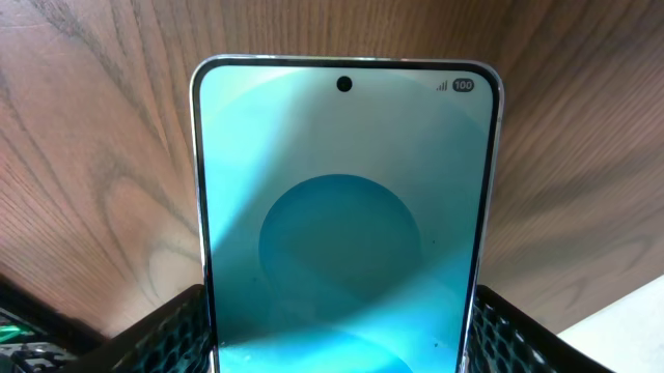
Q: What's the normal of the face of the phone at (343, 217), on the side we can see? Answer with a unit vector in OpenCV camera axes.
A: [-0.02, 0.32, -0.95]
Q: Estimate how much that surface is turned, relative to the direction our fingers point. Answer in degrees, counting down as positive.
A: -7
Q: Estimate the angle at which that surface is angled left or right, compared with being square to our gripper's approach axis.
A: 1° left
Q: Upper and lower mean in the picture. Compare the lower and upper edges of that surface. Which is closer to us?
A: upper
